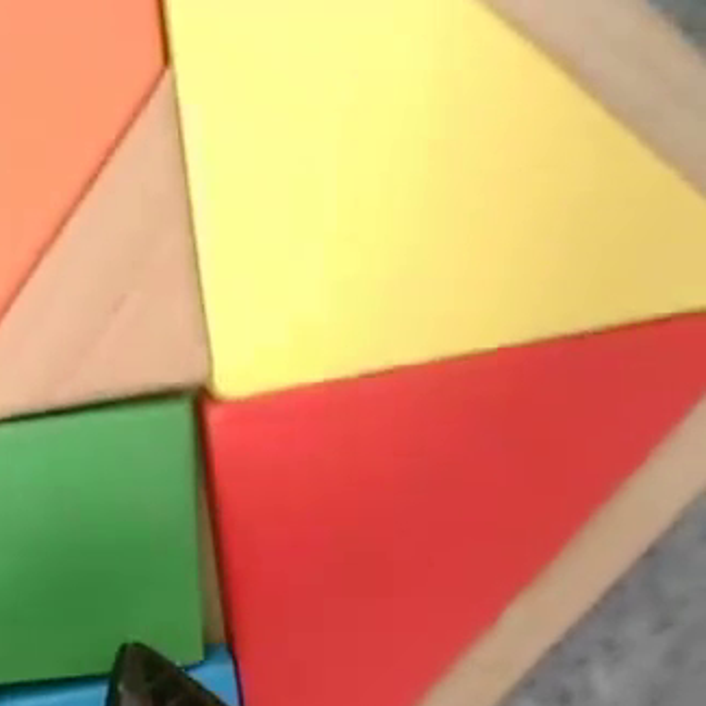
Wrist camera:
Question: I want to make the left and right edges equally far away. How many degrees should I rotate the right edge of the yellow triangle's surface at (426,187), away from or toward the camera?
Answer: turn it toward the camera by 23°

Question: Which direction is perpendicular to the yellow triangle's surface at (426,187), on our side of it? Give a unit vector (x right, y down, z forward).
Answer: [0.33, 0.18, -0.93]

